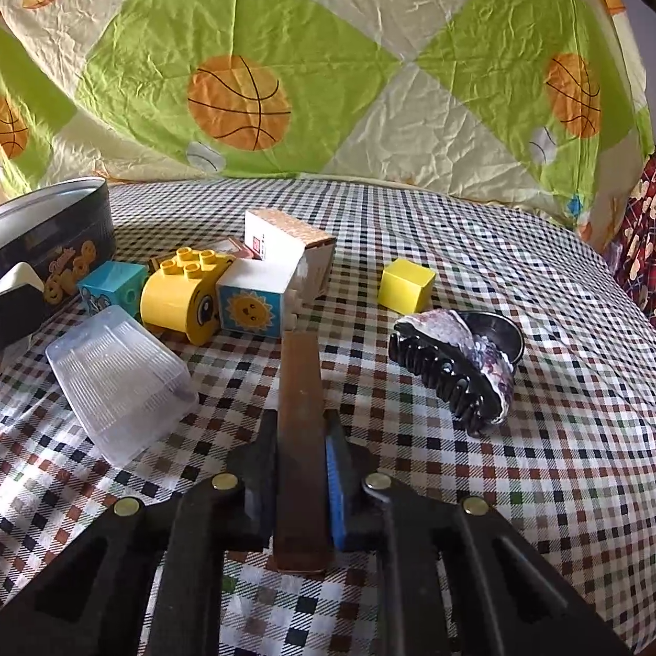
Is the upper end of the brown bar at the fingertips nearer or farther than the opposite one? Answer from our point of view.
Farther
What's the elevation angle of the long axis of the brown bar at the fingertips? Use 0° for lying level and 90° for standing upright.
1 degree
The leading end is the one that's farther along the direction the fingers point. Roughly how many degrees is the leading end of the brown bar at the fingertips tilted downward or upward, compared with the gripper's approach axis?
27 degrees upward
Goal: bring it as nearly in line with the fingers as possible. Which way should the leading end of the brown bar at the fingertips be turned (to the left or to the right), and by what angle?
0 degrees
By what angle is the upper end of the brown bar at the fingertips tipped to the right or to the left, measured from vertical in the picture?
1 degree to the left
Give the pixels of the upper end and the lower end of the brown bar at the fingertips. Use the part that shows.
[300, 331] and [303, 574]
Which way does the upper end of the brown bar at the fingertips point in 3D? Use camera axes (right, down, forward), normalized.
[-0.07, -0.64, 0.76]
